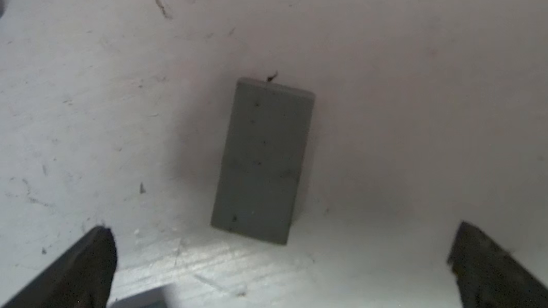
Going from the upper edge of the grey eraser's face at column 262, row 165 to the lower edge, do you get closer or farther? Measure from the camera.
Farther.

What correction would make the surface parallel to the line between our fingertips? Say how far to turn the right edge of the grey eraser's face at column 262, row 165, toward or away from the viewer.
Turn it away from the viewer by 1 degree.

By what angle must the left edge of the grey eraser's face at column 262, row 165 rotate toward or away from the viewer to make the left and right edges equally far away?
Turn it toward the viewer by 5 degrees.

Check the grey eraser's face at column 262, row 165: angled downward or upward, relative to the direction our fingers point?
Upward.

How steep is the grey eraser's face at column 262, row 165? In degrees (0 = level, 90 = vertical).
3 degrees.

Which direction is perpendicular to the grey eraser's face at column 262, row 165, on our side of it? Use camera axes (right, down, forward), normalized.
(-0.05, 0.26, -0.97)

